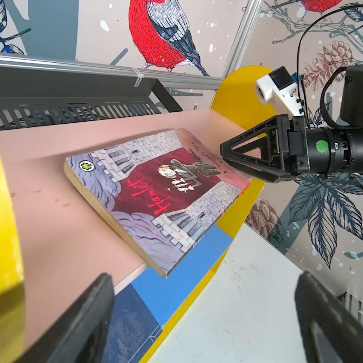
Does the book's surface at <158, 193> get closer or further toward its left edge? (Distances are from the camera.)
Closer
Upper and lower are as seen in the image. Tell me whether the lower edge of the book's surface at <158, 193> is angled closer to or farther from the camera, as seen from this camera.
Closer to the camera
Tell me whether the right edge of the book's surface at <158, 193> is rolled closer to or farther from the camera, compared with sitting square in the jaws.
Farther from the camera
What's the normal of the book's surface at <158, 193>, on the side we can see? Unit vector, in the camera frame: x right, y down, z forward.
[0.38, -0.73, -0.56]
